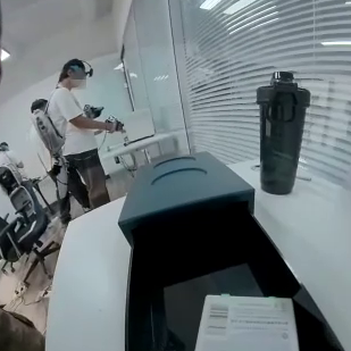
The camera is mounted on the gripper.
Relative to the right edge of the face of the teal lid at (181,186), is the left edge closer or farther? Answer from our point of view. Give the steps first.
Normal (right, down, forward): x=-0.22, y=-0.93, z=-0.29
Result: farther

